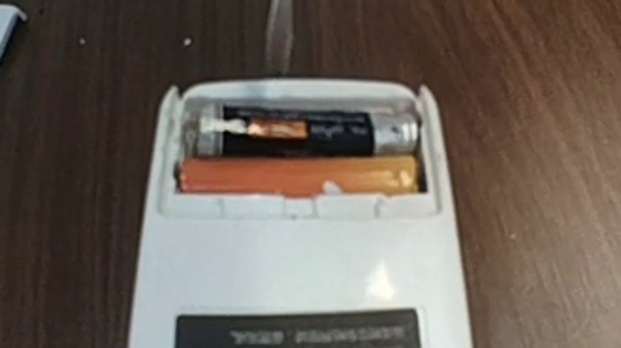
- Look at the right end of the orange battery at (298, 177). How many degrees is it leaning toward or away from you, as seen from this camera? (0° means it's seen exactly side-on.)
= Away by 4 degrees
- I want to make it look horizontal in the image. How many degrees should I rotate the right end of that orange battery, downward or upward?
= Turn it down by 1 degree
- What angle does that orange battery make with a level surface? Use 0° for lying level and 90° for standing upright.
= 15 degrees
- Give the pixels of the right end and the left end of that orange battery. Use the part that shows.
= (417, 174) and (179, 177)
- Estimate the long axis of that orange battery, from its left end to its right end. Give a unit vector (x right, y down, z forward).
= x=1.00, y=-0.01, z=0.08
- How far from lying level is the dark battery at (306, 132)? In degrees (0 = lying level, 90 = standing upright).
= 12 degrees
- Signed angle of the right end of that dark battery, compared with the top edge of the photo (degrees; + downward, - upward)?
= 2
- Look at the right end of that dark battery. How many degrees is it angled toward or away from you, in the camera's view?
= 0 degrees
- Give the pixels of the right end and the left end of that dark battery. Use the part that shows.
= (418, 135) and (193, 129)
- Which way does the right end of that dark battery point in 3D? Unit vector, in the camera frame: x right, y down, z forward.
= x=1.00, y=0.03, z=0.01
